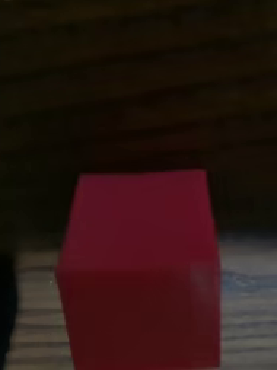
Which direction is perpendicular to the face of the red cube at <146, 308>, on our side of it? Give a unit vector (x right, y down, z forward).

[-0.04, 0.51, -0.86]

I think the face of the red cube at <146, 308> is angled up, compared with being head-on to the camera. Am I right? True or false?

false

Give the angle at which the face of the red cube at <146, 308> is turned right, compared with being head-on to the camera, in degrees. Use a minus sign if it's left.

-1

